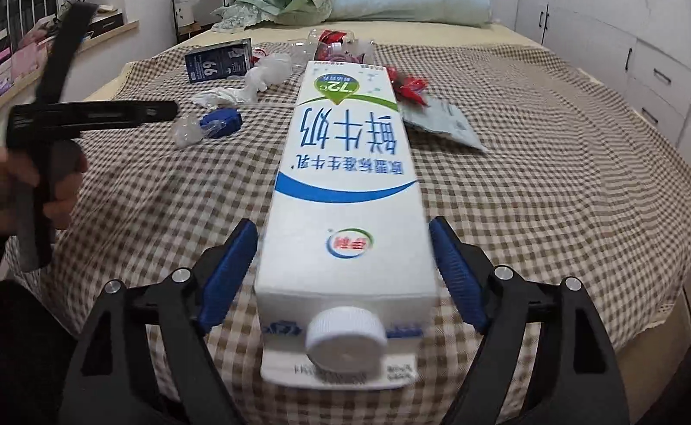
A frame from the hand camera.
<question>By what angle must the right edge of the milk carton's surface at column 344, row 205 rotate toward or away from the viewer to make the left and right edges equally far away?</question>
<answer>turn it toward the viewer by 5°</answer>
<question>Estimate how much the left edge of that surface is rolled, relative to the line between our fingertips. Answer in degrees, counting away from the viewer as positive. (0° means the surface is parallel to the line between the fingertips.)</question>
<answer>-3</answer>
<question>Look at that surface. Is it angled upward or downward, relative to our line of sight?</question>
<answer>up</answer>
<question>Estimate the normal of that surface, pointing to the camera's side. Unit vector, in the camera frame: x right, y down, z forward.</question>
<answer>x=0.07, y=-0.59, z=-0.80</answer>
